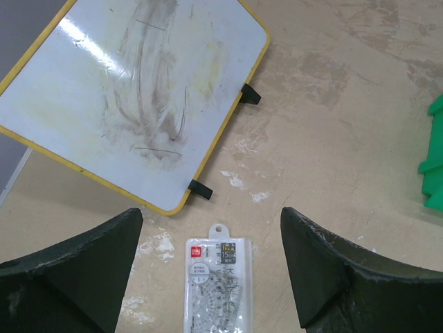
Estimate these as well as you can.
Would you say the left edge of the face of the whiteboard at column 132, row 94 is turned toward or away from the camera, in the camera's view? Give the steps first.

Normal (right, down, forward): [0.50, 0.01, -0.86]
Result: Toward.

